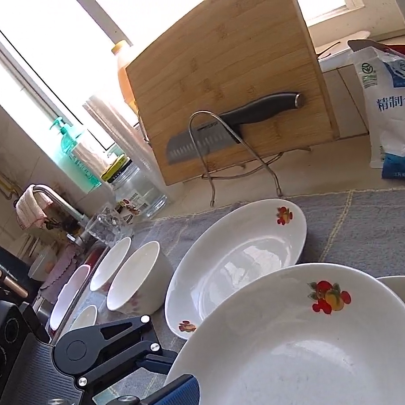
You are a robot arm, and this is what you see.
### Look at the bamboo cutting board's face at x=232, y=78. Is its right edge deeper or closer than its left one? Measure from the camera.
Closer

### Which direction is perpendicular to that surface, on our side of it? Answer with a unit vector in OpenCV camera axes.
x=-0.72, y=0.37, z=-0.59

